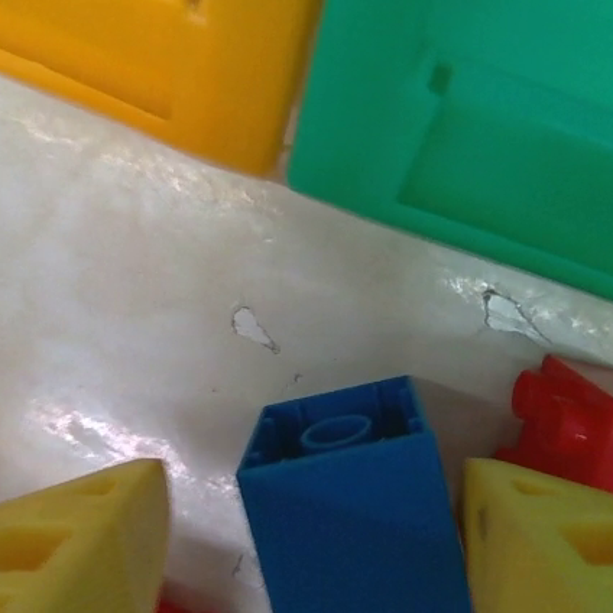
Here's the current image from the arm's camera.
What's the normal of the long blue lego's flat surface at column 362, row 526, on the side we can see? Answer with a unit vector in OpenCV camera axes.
x=-0.04, y=0.12, z=-0.99

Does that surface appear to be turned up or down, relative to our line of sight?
down

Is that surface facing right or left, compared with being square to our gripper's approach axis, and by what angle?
left by 2 deg

